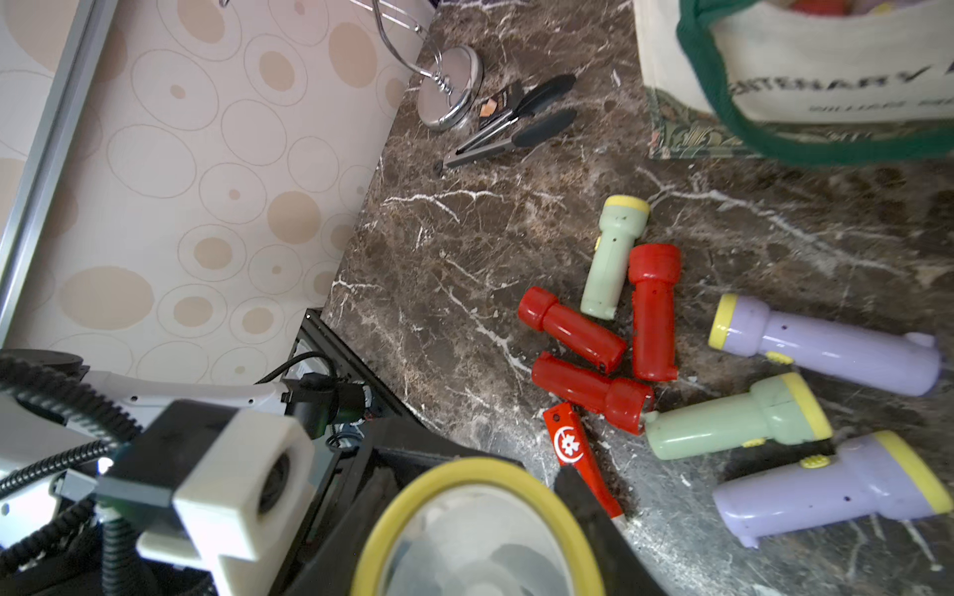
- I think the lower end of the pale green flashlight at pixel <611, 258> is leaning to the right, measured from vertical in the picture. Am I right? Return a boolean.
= False
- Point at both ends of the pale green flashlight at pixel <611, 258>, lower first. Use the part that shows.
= <593, 316> and <631, 196>
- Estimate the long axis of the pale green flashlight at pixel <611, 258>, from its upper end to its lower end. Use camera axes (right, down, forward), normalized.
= x=-0.29, y=0.95, z=0.09
